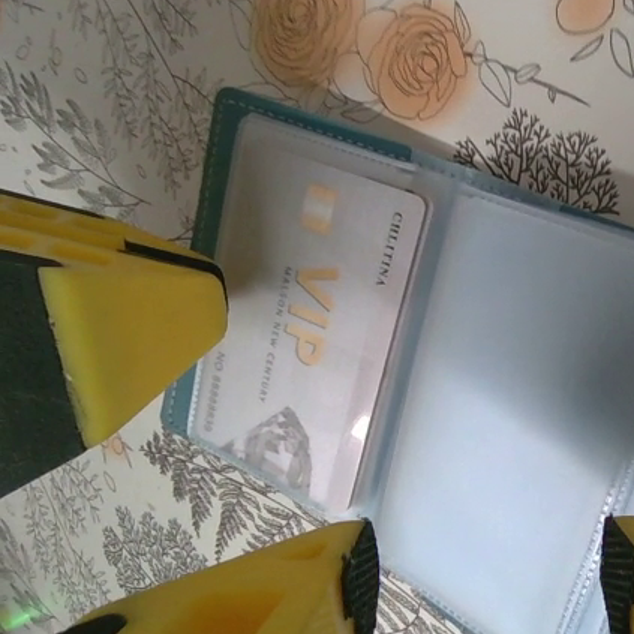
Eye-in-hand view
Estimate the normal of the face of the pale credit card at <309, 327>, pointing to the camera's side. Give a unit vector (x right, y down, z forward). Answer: [-0.66, 0.13, -0.74]
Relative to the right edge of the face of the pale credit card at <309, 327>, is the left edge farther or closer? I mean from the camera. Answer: Farther.
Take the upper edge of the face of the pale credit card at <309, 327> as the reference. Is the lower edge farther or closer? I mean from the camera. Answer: Farther.
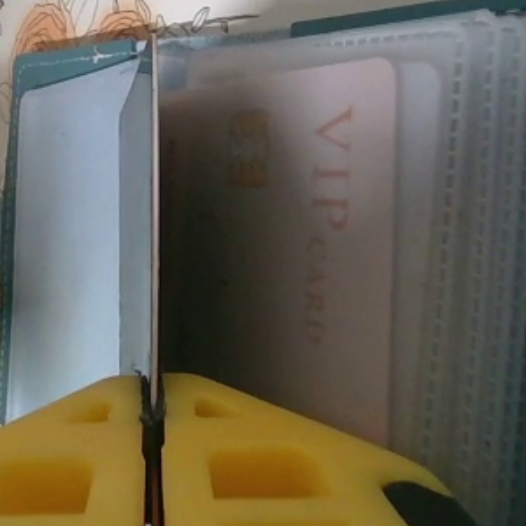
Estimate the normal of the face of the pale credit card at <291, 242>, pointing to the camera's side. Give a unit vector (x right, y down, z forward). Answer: [-0.70, 0.04, -0.71]
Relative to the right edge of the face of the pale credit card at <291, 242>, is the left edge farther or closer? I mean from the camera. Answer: Farther.
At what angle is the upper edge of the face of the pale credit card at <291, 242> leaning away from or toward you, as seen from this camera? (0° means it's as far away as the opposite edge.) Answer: Toward me by 2°.
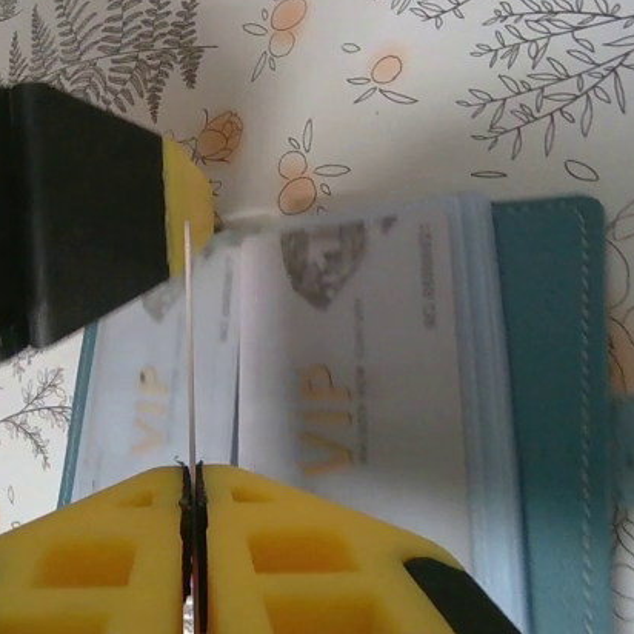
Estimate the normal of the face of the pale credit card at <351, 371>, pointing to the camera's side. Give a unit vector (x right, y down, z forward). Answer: [-0.46, -0.17, -0.87]
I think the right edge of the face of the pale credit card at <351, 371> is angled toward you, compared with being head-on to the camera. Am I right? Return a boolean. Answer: True
